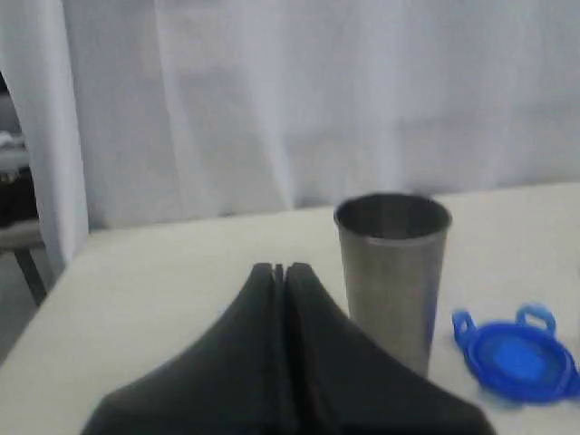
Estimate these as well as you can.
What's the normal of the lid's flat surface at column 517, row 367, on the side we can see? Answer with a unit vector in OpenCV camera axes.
x=-0.08, y=-0.91, z=-0.41

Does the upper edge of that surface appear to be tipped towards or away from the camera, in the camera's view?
away

